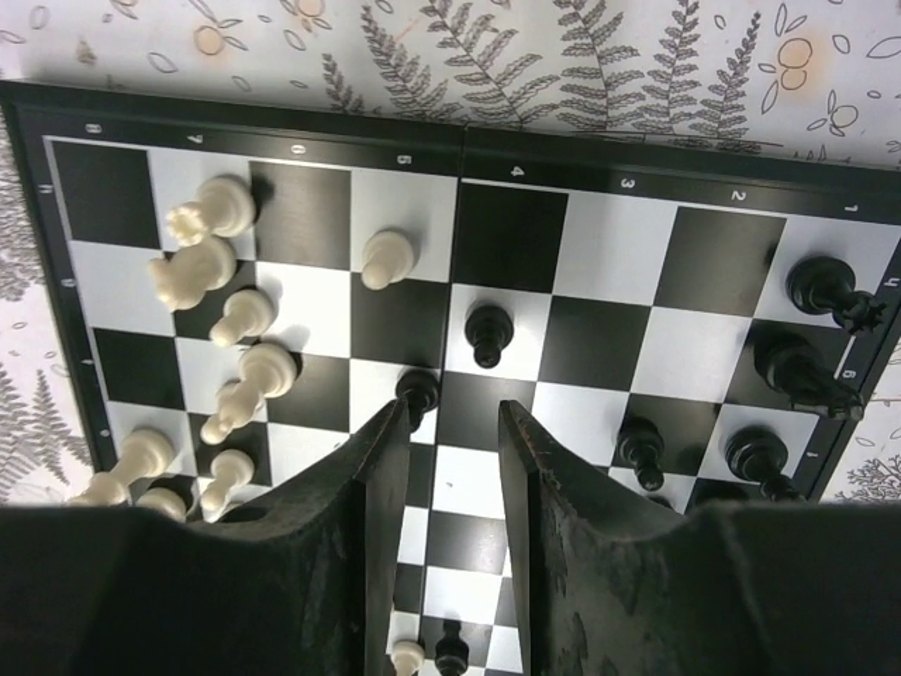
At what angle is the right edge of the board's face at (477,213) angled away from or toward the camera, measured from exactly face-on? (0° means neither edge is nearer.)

Toward by 3 degrees.

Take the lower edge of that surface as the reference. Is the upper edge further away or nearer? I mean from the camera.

Nearer.

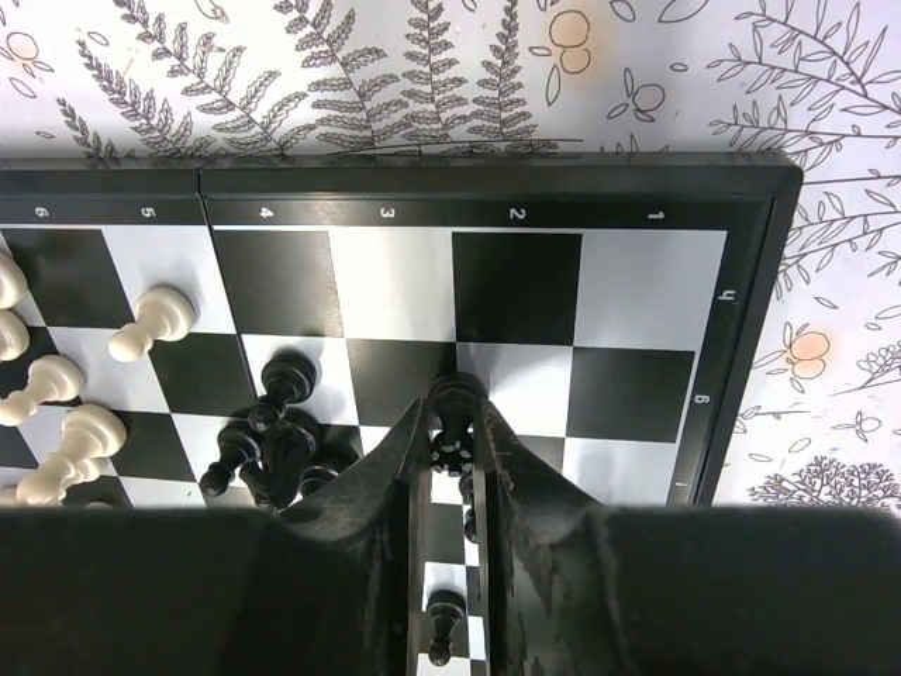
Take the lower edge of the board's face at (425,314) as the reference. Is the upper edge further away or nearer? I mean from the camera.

Nearer.

